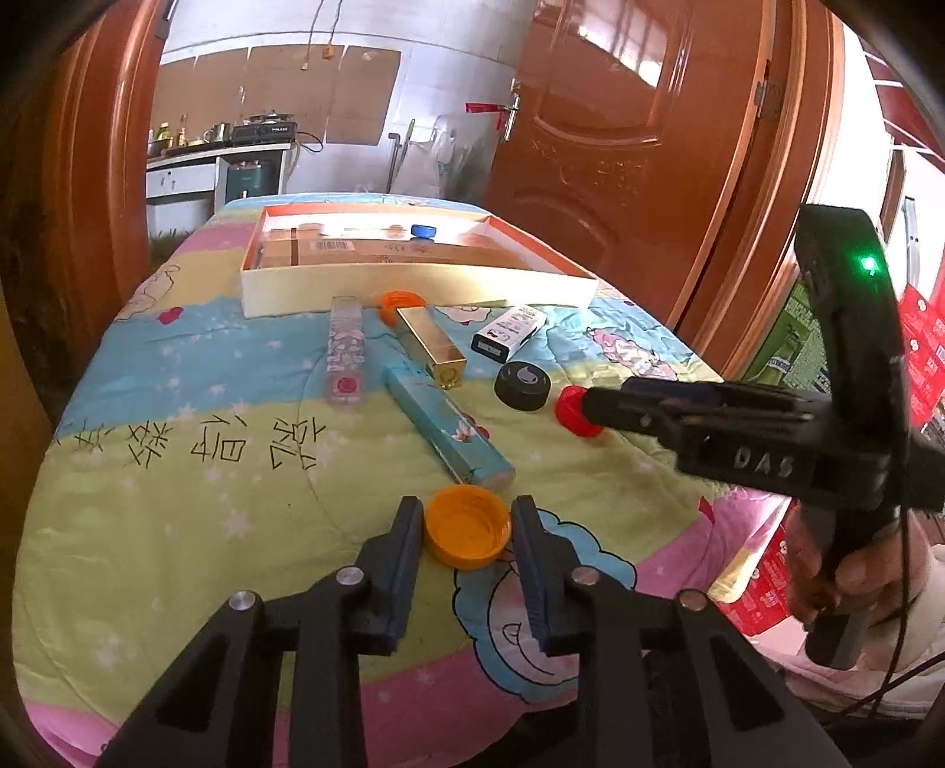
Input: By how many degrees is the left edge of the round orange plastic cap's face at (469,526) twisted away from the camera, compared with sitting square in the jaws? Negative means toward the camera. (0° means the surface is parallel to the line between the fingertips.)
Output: -9
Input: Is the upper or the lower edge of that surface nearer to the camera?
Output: lower
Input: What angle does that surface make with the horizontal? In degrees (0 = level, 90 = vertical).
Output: 16°
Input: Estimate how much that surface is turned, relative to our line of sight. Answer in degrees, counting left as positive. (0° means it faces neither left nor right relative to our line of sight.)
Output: -10
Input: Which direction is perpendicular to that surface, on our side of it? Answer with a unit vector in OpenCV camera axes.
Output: [0.18, -0.60, -0.78]
